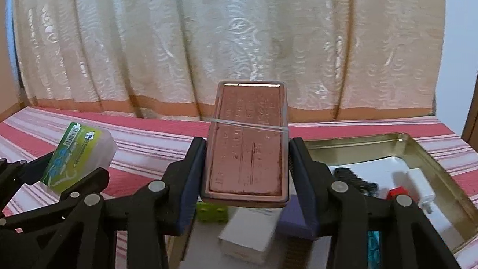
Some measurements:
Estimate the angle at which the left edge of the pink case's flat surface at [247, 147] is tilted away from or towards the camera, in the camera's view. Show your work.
Normal (right, down, forward): [-0.07, -0.48, -0.87]
Result: 3° away.
